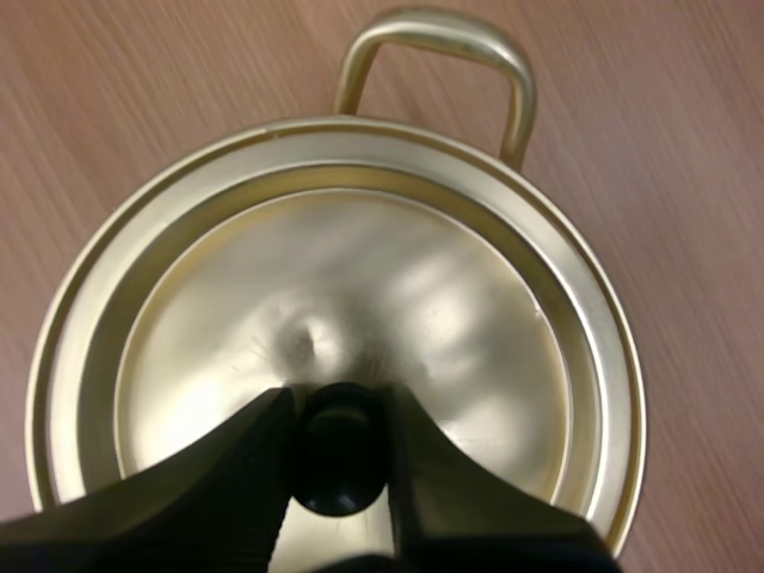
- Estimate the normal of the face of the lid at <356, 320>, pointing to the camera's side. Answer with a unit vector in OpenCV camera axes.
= (-0.04, 0.01, -1.00)
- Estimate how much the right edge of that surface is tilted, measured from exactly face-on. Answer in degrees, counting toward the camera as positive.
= 5
